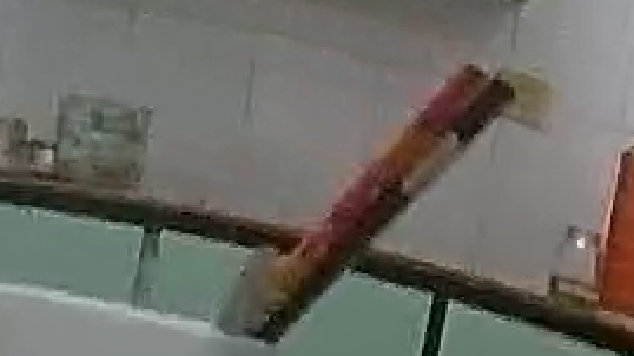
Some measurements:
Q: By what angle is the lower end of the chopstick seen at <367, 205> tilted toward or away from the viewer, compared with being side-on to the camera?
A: away from the viewer by 4°
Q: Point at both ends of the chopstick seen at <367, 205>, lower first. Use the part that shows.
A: <237, 339> and <499, 76>
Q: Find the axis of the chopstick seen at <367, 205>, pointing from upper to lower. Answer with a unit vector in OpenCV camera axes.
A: [-0.66, 0.74, 0.08]
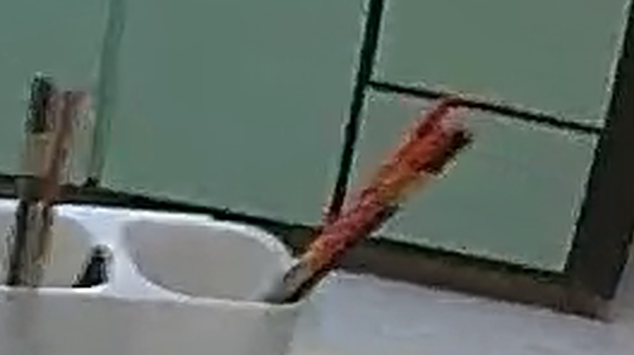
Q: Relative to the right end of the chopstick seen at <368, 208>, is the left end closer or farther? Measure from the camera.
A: farther
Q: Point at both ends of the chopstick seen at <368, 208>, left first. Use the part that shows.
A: <271, 302> and <463, 112>
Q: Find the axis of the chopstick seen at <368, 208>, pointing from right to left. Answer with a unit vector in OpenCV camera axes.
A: [-0.65, 0.65, 0.40]
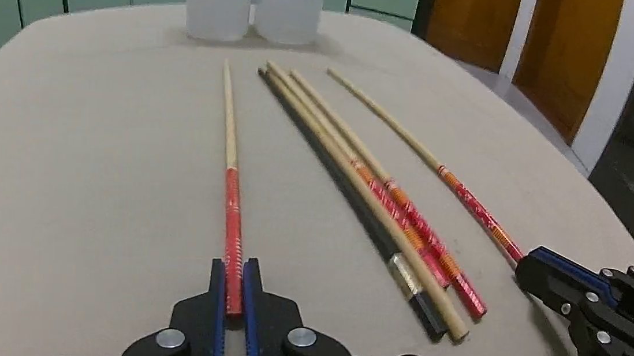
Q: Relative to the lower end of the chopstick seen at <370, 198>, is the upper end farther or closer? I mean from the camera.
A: farther
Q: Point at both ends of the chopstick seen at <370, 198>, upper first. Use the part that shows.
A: <264, 65> and <462, 338>
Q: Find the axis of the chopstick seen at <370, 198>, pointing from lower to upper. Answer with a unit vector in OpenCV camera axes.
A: [-0.41, -0.63, 0.66]
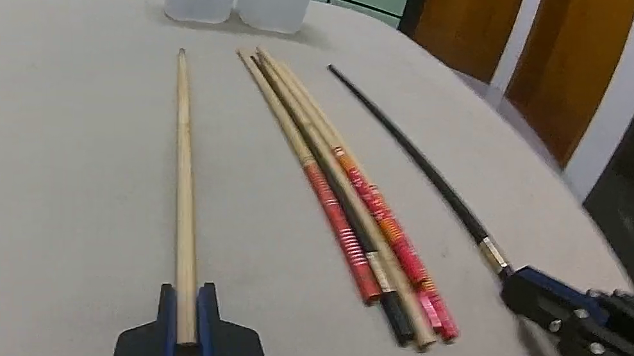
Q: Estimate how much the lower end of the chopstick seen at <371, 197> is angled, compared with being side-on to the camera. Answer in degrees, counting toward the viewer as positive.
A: 44
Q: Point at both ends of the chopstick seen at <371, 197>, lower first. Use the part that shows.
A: <449, 341> and <277, 61>
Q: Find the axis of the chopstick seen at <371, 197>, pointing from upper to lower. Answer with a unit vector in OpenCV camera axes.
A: [0.36, 0.65, -0.67]
